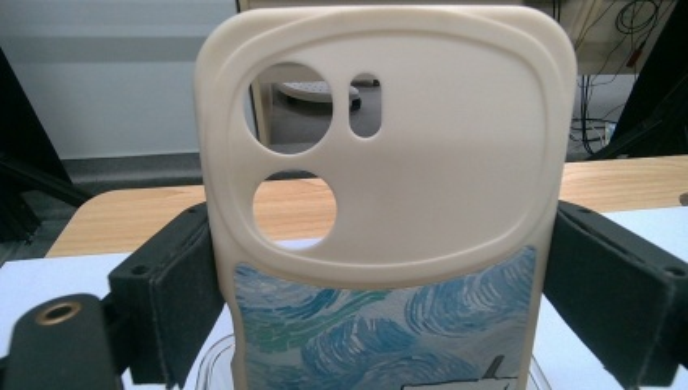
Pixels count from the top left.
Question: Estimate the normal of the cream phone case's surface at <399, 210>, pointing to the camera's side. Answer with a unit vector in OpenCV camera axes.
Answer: [0.04, 0.28, -0.96]

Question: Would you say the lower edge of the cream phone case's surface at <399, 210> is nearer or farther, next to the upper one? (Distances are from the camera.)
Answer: Farther

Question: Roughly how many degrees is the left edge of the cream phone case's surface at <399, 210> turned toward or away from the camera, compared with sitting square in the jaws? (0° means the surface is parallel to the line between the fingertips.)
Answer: Toward the camera by 2°

